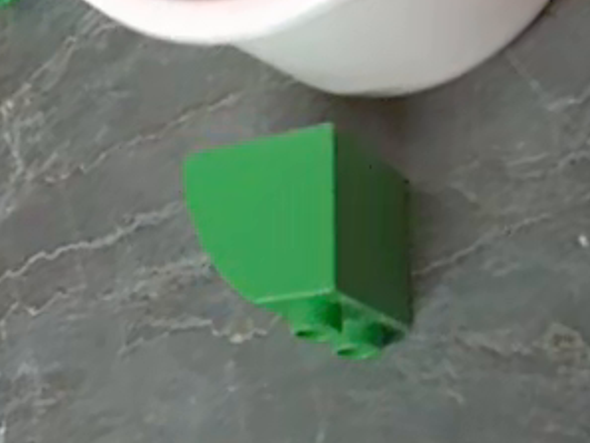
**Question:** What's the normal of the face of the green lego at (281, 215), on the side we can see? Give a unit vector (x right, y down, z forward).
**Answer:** (-0.47, -0.26, -0.84)

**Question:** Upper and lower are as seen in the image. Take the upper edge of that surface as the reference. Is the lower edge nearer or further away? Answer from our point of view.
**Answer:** nearer

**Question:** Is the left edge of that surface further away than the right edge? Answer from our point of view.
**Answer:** yep

